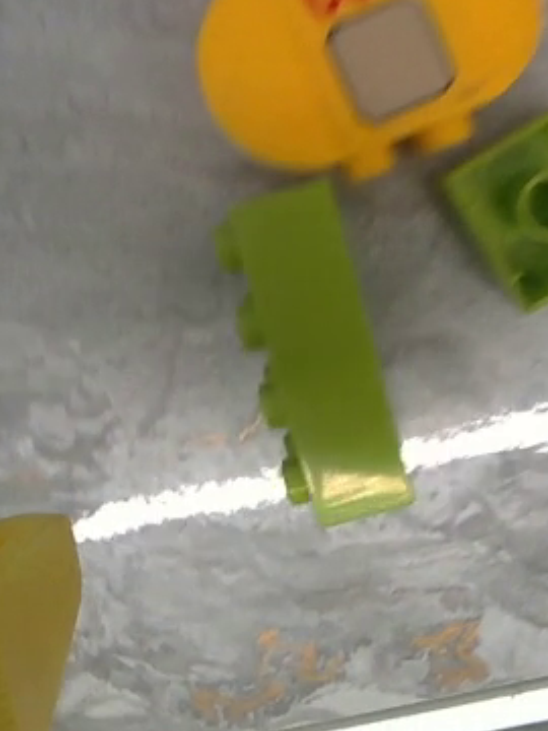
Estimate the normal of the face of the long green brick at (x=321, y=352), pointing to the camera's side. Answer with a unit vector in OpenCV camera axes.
(-0.04, 0.23, -0.97)

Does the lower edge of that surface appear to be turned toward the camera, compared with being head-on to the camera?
No.

